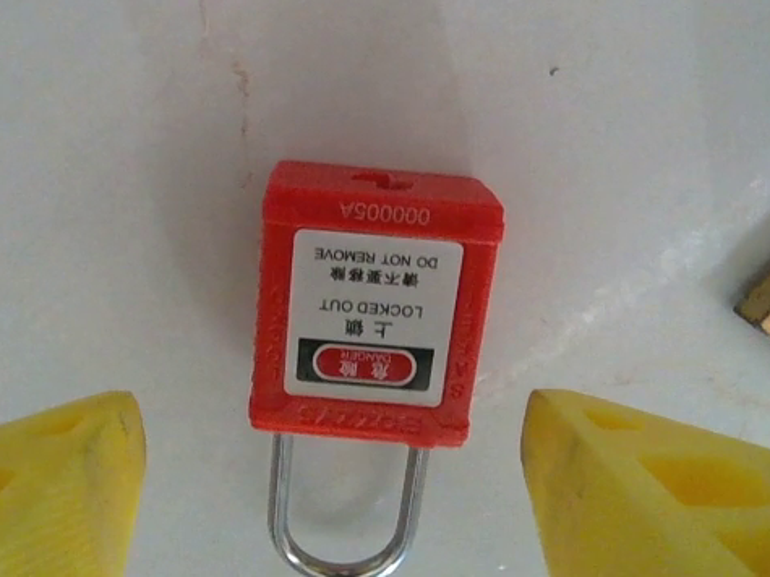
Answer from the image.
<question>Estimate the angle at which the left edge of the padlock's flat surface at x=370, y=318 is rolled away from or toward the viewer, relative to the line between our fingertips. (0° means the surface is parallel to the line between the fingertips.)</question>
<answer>0 degrees</answer>
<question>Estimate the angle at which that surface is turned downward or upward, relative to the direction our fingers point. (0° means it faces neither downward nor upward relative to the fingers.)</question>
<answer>up by 11 degrees</answer>
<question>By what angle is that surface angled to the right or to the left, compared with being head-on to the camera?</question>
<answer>right by 4 degrees</answer>
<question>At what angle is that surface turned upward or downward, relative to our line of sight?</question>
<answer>down by 26 degrees</answer>
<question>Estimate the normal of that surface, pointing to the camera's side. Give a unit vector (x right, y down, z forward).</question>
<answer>[0.08, 0.39, -0.92]</answer>
